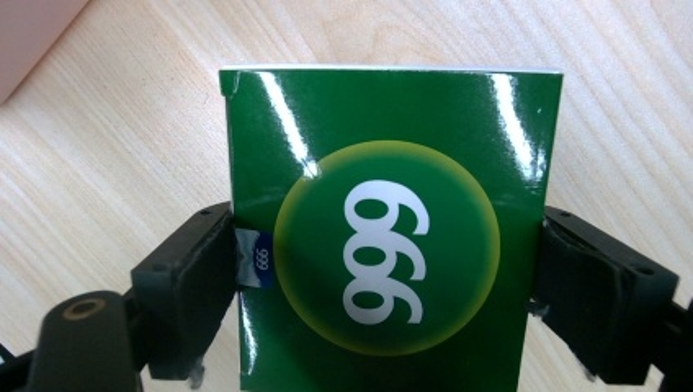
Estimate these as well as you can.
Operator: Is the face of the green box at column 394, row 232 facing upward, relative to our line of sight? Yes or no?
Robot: No.
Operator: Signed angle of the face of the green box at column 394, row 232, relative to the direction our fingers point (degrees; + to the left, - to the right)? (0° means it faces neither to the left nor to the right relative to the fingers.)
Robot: 4
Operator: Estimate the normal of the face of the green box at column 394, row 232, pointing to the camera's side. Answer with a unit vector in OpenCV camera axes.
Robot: x=-0.06, y=0.19, z=-0.98
